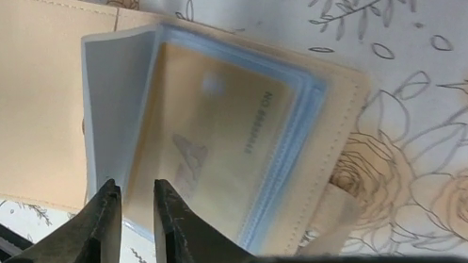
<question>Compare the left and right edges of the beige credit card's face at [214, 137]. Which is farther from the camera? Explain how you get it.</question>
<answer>Normal (right, down, forward): (-0.25, 0.26, -0.93)
Result: Left.</answer>
